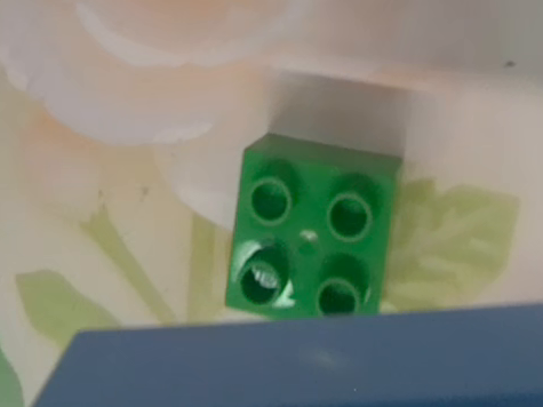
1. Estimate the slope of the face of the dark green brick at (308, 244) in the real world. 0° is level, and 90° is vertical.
3 degrees
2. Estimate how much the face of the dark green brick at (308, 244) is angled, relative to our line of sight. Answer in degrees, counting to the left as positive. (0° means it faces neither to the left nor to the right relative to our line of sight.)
9
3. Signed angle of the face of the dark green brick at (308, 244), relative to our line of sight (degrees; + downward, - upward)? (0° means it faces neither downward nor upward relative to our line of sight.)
19
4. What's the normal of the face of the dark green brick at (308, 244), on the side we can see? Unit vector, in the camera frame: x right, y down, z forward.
[-0.20, 0.27, -0.94]
